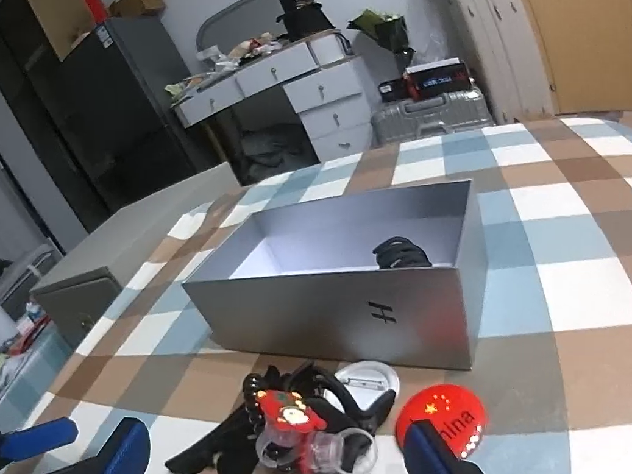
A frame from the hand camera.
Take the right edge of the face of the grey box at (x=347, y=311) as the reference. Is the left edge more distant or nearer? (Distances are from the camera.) more distant
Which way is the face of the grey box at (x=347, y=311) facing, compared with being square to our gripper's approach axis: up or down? down
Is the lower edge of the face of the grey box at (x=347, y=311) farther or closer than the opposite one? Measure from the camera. farther
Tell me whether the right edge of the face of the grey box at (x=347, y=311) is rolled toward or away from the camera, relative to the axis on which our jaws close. toward
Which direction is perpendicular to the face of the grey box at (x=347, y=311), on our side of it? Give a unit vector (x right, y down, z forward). x=-0.40, y=0.52, z=-0.76
